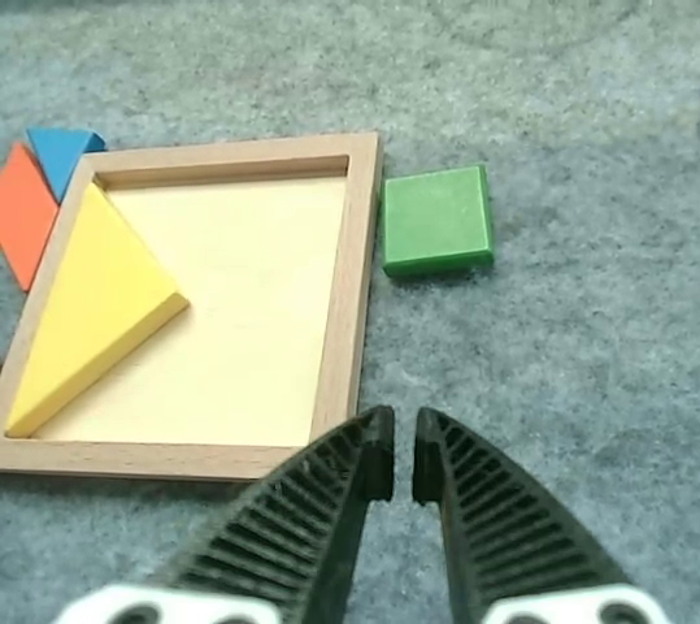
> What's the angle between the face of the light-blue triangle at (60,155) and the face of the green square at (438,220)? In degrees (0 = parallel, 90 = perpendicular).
2 degrees
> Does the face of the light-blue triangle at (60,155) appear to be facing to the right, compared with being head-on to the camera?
nope
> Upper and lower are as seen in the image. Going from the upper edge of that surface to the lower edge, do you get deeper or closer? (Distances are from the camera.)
closer
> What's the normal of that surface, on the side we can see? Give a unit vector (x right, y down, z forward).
x=-0.29, y=-0.39, z=-0.88
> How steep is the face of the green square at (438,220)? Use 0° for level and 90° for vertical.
1 degree
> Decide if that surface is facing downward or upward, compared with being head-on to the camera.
up
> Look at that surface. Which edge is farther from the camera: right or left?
left
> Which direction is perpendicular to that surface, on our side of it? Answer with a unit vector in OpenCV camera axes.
x=-0.31, y=-0.41, z=-0.86
